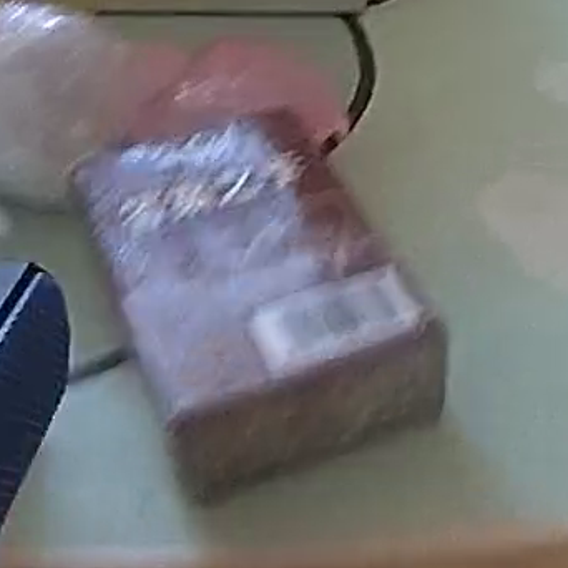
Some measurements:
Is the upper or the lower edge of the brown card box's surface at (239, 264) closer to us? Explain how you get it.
Normal (right, down, forward): (-0.09, -0.65, -0.75)
Result: the lower edge
